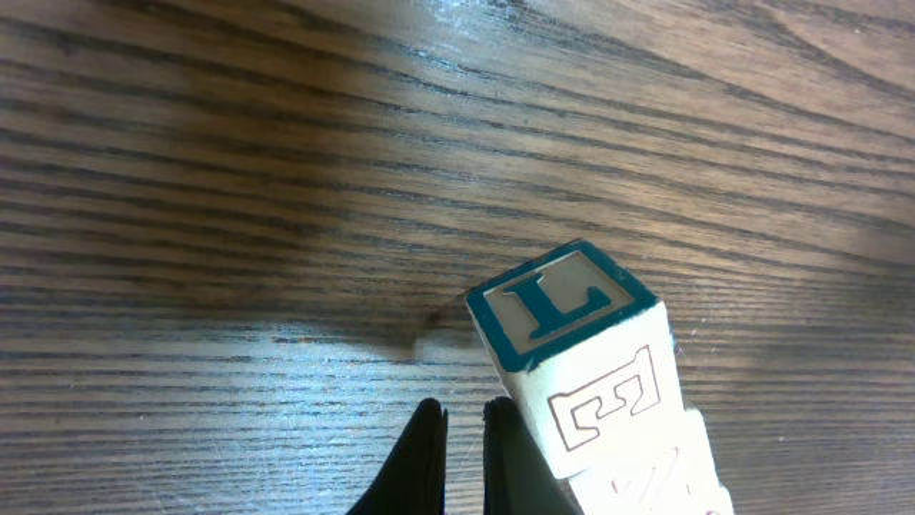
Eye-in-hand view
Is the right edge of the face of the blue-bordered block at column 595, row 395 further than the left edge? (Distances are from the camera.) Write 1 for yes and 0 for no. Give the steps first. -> Normal (right, down, forward): (0.23, 0.37, -0.90)
Result: 1
